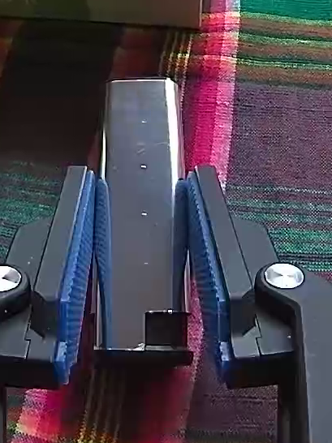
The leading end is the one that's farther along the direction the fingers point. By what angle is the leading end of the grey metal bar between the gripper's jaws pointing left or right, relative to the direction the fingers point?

1° left

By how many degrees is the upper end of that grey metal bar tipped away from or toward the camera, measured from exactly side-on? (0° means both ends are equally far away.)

25° away from the camera

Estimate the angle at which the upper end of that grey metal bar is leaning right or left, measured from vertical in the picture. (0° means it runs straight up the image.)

1° left

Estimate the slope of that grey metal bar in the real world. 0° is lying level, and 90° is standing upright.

2°

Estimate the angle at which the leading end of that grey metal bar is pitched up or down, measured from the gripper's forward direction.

33° up

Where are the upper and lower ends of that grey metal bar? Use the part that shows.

(138, 78) and (143, 365)

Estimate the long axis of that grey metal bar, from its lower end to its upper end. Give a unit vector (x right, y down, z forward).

(-0.04, -0.92, 0.39)

